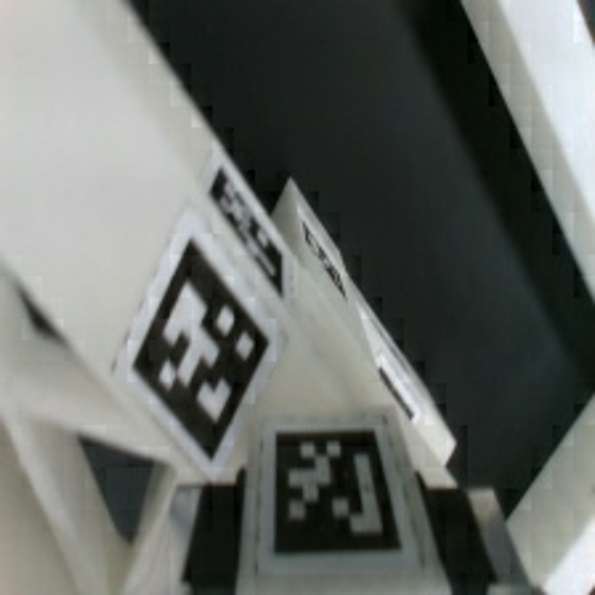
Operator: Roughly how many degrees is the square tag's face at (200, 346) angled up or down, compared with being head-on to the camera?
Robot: 21 degrees down
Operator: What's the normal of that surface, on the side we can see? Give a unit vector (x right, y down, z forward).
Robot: (0.06, 0.29, -0.95)
